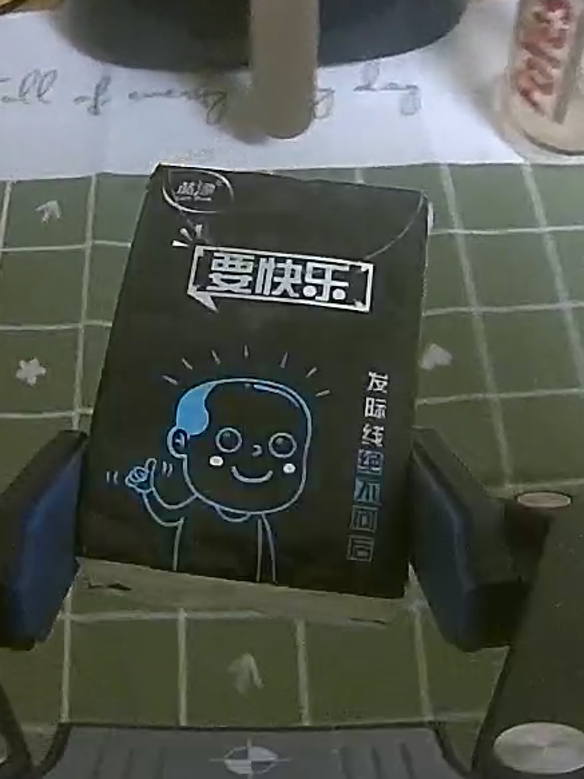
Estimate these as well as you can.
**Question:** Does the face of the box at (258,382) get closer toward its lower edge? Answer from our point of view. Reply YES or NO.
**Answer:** YES

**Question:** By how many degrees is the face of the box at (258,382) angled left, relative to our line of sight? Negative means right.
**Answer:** 0

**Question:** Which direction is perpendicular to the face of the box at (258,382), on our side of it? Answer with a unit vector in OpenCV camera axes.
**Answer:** [0.02, -0.43, -0.90]

